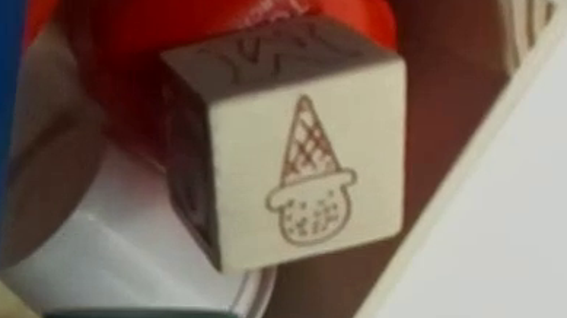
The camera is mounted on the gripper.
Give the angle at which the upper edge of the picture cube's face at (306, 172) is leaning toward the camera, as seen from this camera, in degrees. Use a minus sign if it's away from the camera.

20

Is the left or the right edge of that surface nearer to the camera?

The left edge.

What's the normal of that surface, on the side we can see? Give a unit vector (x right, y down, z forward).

x=0.41, y=0.29, z=-0.87

